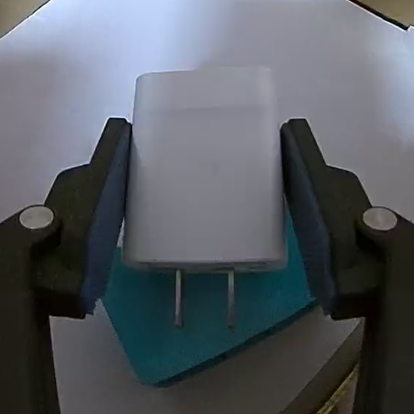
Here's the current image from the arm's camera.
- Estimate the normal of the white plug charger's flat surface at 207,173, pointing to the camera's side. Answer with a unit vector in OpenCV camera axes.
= [-0.11, -0.18, -0.98]
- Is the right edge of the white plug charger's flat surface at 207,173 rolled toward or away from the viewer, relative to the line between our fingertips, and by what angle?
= Toward the viewer by 7 degrees
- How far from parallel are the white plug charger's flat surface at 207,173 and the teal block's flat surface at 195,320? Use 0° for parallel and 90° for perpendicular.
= 11 degrees
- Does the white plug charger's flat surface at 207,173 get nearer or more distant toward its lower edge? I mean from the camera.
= Nearer
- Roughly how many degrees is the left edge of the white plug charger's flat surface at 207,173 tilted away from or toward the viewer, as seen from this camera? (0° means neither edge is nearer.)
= Away from the viewer by 6 degrees
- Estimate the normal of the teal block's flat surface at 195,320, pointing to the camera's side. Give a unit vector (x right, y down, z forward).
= [-0.06, -0.36, -0.93]
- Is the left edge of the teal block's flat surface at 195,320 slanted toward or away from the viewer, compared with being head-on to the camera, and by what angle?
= Away from the viewer by 5 degrees
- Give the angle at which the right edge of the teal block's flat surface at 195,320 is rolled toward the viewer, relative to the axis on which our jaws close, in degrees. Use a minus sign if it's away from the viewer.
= 4
